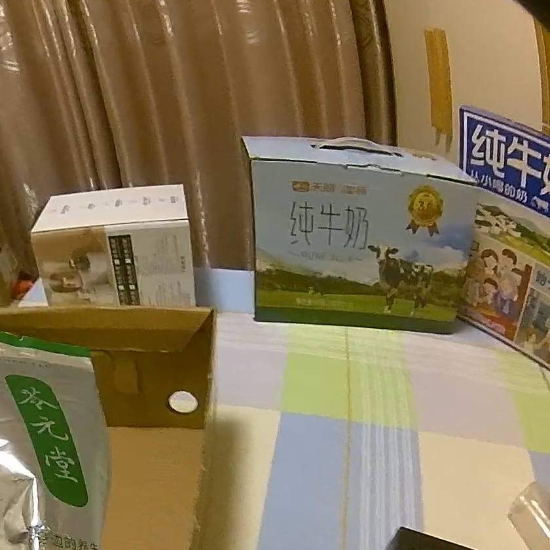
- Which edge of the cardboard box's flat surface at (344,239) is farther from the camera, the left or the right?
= the right edge
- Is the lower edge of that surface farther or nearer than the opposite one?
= farther
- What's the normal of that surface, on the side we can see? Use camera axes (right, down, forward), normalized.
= [0.10, 0.44, -0.89]
